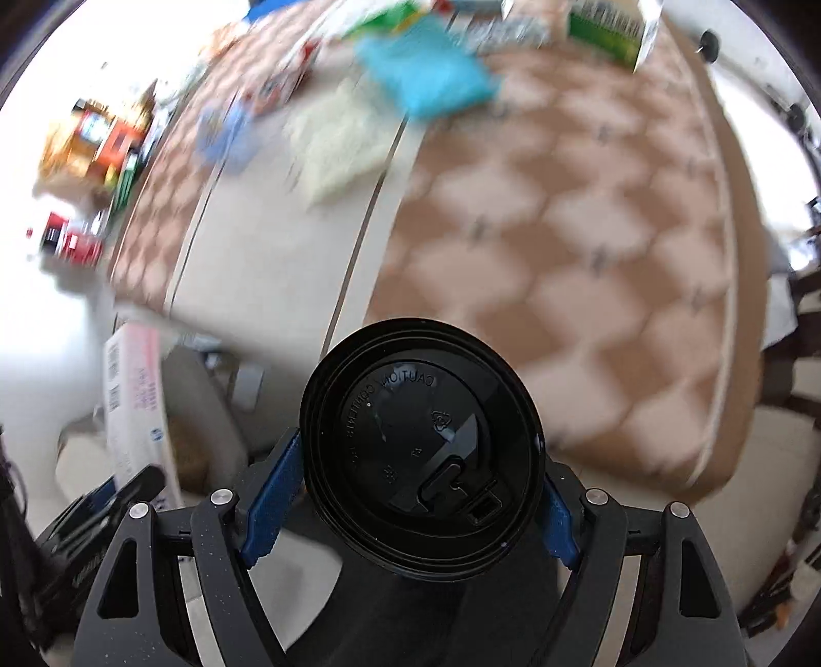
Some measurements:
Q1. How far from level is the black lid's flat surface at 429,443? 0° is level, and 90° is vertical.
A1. 4 degrees

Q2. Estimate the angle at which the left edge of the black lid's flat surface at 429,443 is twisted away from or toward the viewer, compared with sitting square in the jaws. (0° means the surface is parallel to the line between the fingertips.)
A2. away from the viewer by 17 degrees

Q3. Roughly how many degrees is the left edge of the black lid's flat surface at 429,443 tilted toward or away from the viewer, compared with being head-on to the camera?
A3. away from the viewer by 13 degrees

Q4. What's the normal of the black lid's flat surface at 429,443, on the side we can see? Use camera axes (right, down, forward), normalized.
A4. x=-0.28, y=-0.17, z=-0.94

